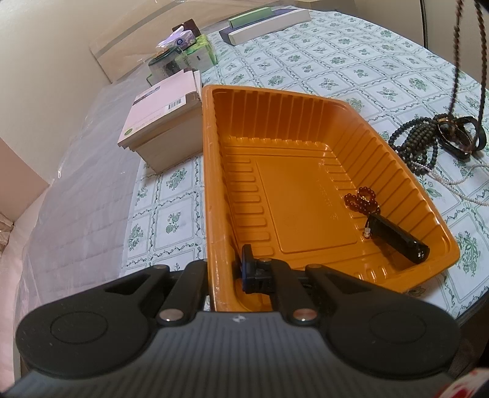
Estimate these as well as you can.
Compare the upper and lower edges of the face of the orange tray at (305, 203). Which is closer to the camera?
Lower
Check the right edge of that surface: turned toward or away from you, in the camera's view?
Away
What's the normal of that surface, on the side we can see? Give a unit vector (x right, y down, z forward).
x=0.10, y=-0.65, z=-0.75
